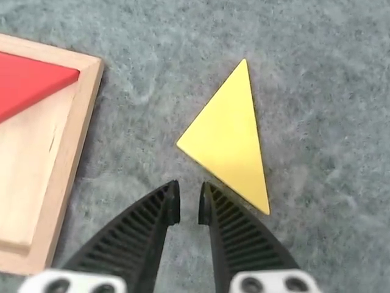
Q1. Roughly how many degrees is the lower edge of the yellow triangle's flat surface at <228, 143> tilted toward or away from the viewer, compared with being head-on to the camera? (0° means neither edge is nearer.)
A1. 11 deg toward

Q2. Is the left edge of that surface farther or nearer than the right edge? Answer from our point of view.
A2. nearer

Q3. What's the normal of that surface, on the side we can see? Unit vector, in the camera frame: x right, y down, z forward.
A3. x=0.09, y=-0.18, z=-0.98

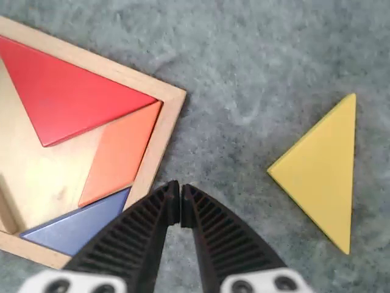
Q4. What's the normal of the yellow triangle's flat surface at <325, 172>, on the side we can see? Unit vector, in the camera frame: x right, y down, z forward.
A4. x=0.01, y=0.00, z=-1.00

